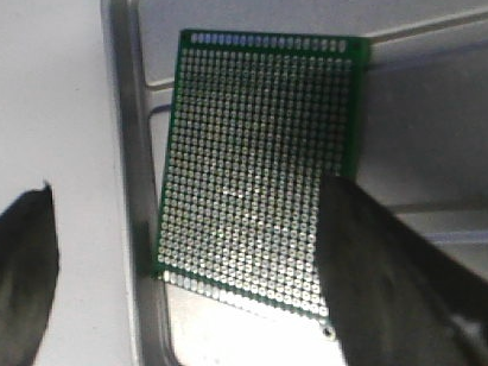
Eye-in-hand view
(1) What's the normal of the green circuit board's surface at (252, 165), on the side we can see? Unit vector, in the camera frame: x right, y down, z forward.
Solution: x=-0.46, y=0.07, z=-0.89
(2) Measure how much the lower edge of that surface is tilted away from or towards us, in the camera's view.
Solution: Away from us by 3 deg.
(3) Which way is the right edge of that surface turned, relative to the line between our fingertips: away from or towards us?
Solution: Towards us.
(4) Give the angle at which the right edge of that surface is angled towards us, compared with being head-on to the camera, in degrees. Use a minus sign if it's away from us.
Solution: 27
